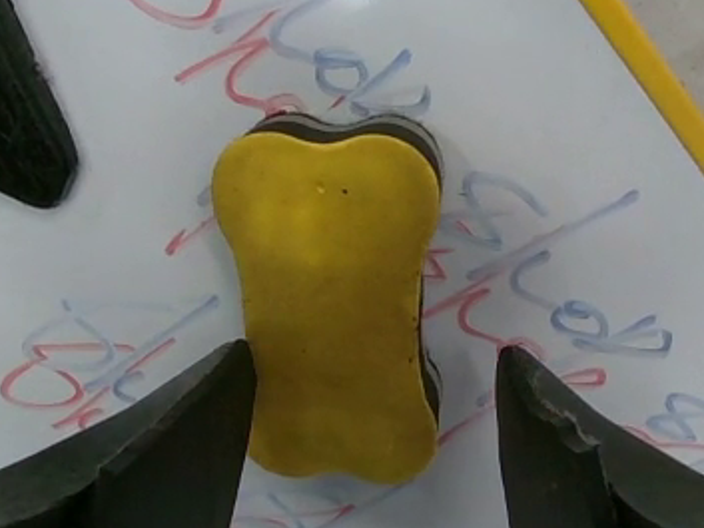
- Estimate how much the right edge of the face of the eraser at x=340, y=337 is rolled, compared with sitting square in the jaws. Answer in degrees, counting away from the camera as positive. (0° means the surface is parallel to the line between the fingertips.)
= -7
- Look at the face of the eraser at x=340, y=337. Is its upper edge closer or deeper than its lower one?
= Closer.
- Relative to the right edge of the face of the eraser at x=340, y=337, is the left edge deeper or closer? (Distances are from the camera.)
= Deeper.
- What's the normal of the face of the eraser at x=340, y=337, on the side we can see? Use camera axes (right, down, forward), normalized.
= [-0.18, 0.37, -0.91]
